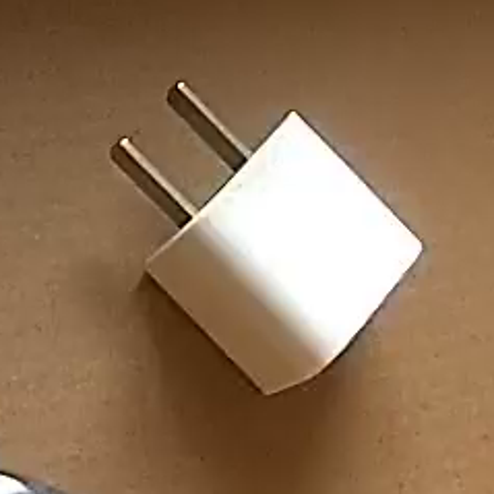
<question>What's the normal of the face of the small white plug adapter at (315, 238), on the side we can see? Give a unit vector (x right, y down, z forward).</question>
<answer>[0.36, -0.23, -0.91]</answer>
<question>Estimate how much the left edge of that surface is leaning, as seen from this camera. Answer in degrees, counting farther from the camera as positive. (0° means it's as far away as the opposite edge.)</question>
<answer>-24</answer>
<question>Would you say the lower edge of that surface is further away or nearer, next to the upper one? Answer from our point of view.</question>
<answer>nearer</answer>
